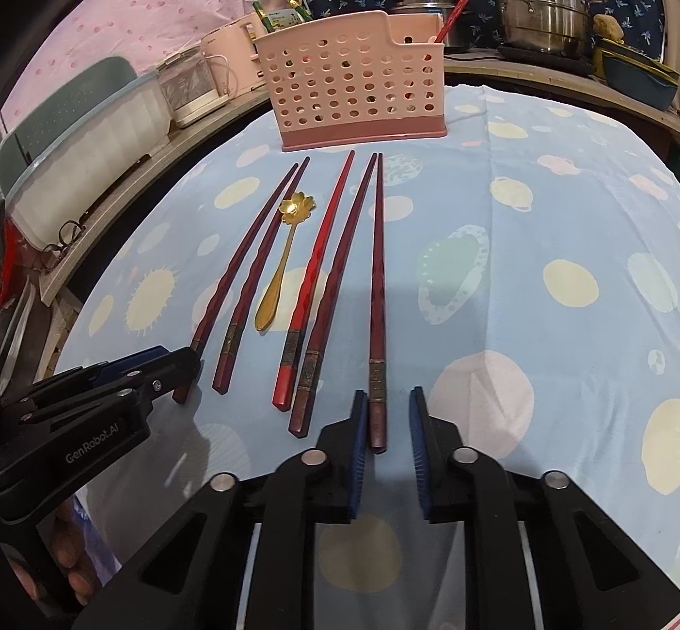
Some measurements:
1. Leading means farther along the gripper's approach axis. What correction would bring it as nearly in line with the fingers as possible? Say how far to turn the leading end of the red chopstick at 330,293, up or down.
Turn it down by 43 deg.
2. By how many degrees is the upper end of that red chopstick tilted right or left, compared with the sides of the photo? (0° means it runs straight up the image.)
Right by 16 deg.
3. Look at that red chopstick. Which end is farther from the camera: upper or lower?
The upper end.
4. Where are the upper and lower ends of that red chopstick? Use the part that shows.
375,153 and 296,437
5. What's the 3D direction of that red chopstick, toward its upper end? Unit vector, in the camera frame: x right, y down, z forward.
x=0.19, y=-0.82, z=0.53
